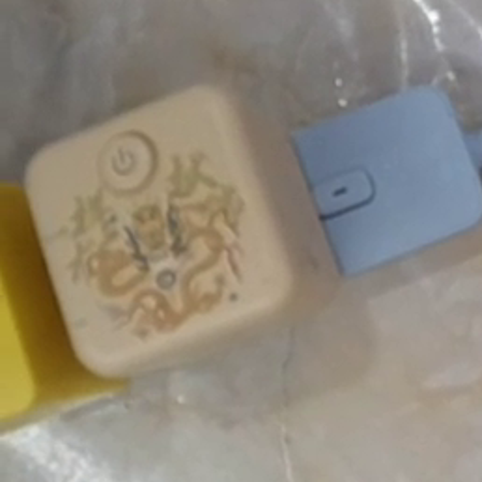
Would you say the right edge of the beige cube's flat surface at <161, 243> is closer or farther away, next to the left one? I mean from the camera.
closer
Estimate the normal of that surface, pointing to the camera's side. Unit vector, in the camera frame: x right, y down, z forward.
x=-0.29, y=-0.06, z=-0.96
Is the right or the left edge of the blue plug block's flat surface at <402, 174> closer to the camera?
the right edge
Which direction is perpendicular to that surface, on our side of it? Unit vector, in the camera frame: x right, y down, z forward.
x=-0.32, y=-0.06, z=-0.95
